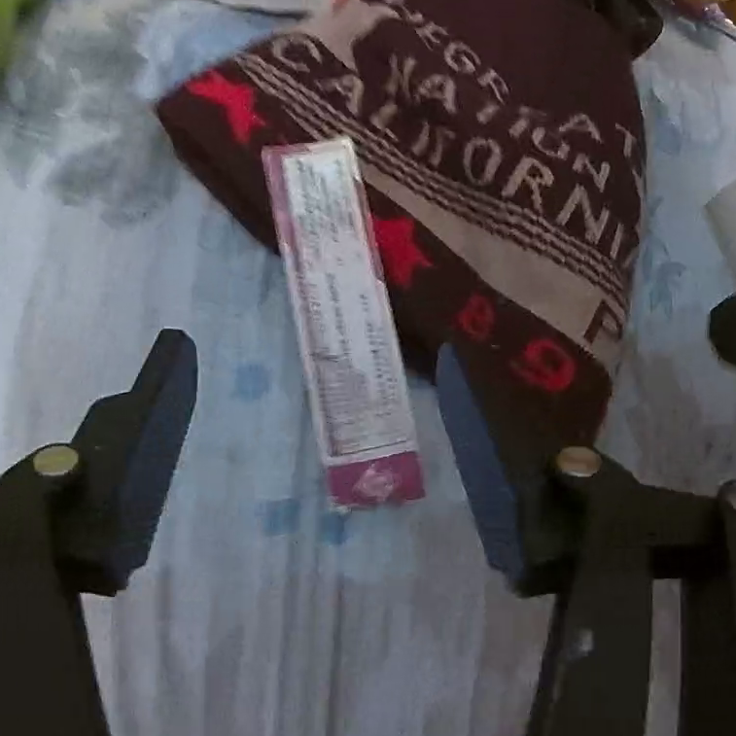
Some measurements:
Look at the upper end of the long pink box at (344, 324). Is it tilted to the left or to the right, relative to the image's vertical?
To the left.
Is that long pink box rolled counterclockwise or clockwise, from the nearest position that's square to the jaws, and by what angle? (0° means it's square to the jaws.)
13 degrees counterclockwise.
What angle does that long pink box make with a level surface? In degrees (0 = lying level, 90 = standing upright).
11 degrees.
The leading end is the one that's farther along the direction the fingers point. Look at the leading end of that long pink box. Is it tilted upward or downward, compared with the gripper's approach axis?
Upward.
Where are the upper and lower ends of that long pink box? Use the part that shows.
(307, 139) and (380, 508)
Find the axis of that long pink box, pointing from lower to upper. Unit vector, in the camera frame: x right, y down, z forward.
(-0.20, -0.98, 0.02)
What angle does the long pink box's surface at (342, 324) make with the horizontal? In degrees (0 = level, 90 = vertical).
11 degrees.
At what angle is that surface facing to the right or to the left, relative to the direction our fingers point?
1 degree to the left.
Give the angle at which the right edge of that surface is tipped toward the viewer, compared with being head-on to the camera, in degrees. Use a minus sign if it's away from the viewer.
-3
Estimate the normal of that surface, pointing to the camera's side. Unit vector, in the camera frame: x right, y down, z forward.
(0.09, -0.04, -0.99)
